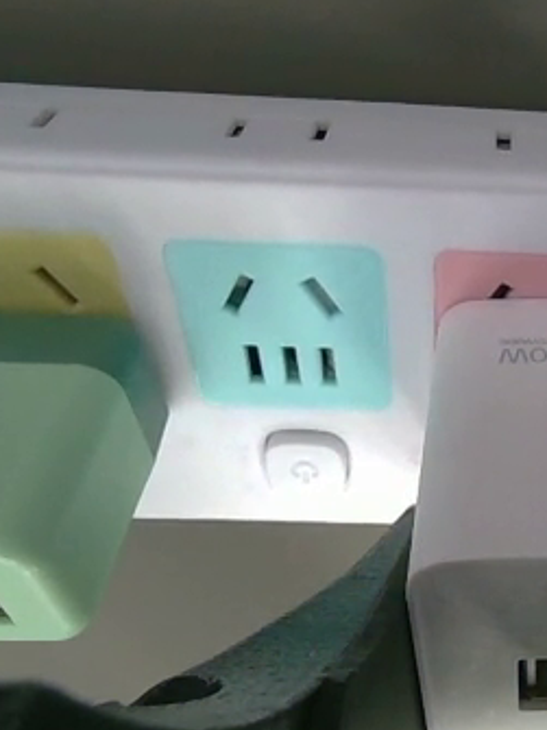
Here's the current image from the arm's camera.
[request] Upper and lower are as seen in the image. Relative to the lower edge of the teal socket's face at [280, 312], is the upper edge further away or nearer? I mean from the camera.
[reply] Nearer
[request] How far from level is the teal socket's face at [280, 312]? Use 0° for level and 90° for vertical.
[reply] 3°
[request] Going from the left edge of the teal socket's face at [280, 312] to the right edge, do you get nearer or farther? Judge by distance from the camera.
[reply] Nearer
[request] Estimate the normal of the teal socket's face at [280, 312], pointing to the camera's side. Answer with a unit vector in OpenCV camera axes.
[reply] (-0.20, 0.58, -0.79)
